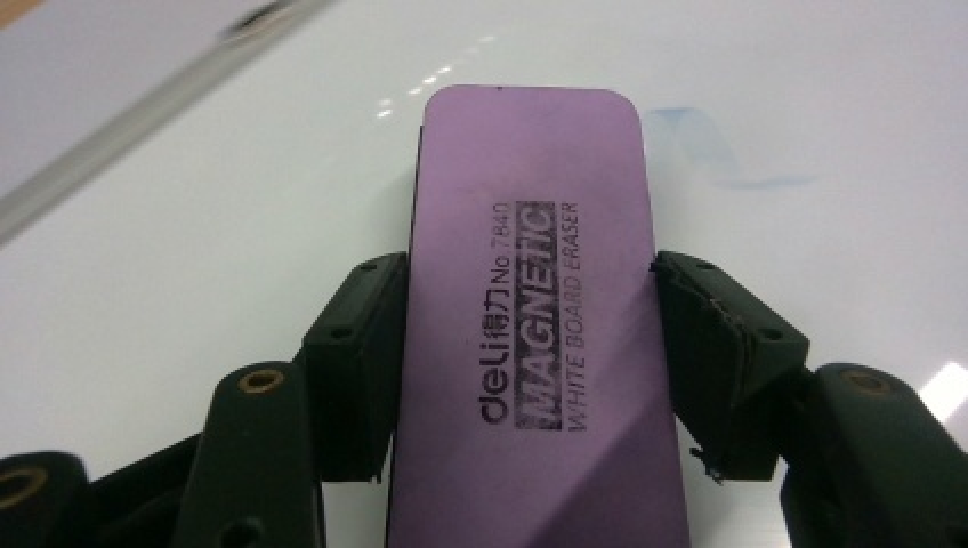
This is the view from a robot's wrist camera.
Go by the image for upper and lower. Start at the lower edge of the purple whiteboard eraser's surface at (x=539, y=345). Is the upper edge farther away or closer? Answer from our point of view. Farther away.
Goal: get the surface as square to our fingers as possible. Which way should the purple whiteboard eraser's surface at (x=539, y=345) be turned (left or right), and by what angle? Turn it left by 1°.
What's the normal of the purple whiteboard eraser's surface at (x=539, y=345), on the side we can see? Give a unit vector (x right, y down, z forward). [0.01, -0.38, -0.93]
